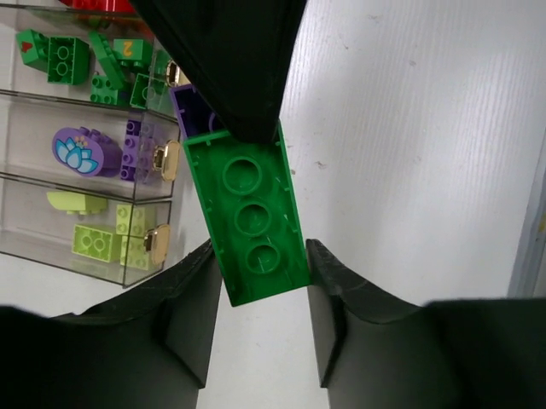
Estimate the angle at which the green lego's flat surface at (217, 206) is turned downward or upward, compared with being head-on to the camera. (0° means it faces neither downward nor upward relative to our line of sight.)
Down by 16°
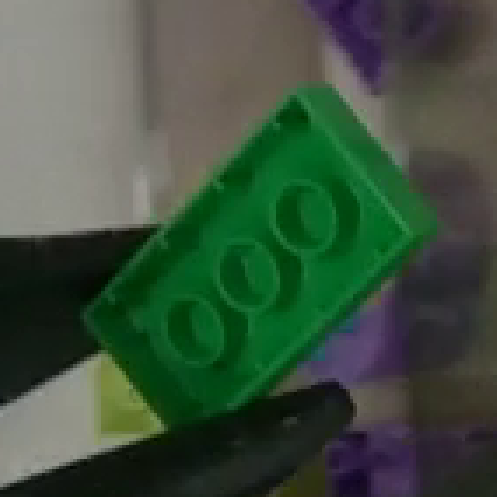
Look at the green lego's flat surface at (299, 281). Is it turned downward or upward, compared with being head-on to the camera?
Down
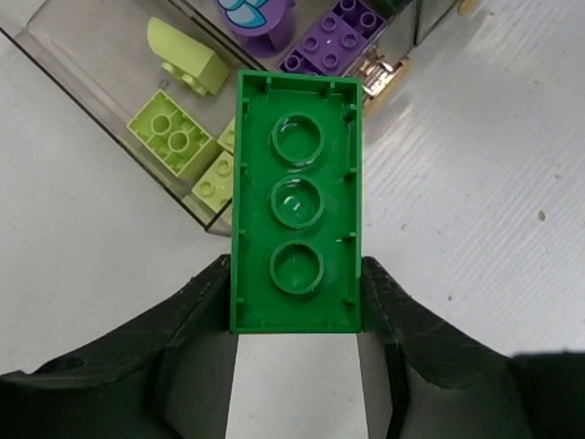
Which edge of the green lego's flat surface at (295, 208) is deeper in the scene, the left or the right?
Right
